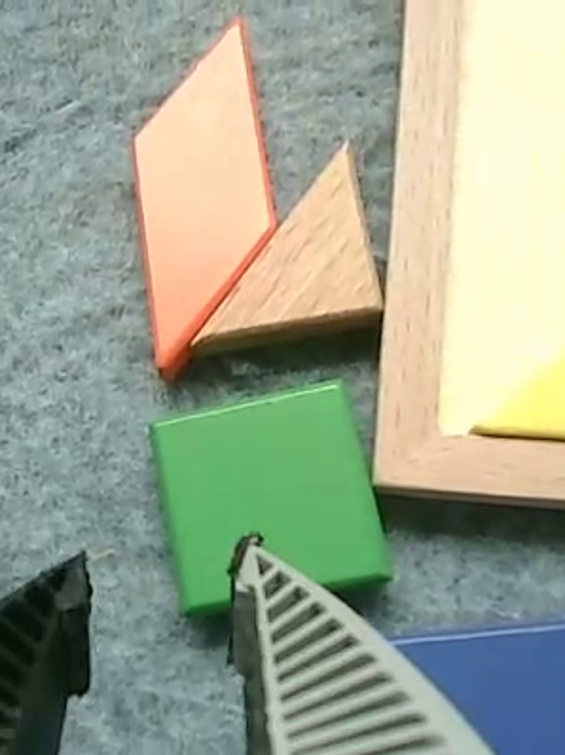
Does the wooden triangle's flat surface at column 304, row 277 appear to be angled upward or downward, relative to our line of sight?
Up.
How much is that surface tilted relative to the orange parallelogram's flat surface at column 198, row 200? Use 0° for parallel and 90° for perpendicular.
2°.
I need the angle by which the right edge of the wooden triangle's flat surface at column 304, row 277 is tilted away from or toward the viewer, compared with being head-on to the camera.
Toward by 2°.
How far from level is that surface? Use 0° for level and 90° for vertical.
1°.
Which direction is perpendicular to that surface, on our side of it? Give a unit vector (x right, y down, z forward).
(-0.05, -0.32, -0.95)
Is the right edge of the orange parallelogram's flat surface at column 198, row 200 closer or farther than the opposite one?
Closer.
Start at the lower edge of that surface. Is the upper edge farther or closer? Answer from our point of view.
Farther.
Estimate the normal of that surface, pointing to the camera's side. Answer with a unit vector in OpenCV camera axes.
(-0.09, -0.32, -0.94)
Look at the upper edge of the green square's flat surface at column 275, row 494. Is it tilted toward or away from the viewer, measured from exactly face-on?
Away.
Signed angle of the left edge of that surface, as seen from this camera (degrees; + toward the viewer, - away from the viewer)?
-3
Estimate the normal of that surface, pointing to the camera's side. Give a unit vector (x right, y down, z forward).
(-0.05, -0.33, -0.94)
